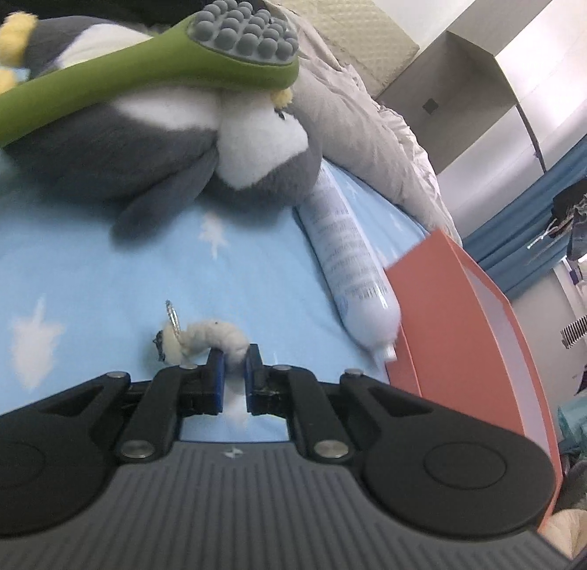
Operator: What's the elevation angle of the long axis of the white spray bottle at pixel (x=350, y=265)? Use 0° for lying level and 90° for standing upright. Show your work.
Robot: Ends: upper (x=304, y=171); lower (x=388, y=362)
Axis, lower to upper (right, down, forward): x=-0.32, y=-0.88, z=0.35
Up: x=0.64, y=-0.51, z=-0.57
Result: 3 degrees.
